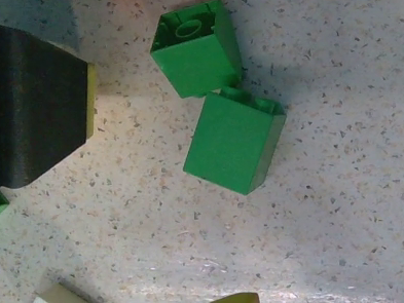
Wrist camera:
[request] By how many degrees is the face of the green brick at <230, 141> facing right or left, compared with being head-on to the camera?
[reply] Left by 17°
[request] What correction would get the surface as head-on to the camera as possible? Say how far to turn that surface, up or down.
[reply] Turn it up by 5°
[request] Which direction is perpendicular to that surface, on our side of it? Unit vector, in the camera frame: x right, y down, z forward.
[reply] x=-0.36, y=0.11, z=-0.93
